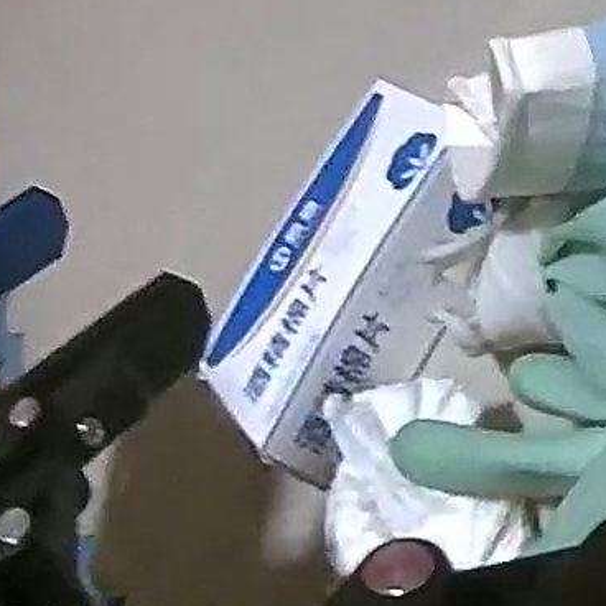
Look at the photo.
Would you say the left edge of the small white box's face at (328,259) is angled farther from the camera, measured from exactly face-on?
Yes
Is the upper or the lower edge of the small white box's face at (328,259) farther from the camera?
Upper
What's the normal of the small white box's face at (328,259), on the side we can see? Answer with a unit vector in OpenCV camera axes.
x=-0.72, y=-0.46, z=-0.53
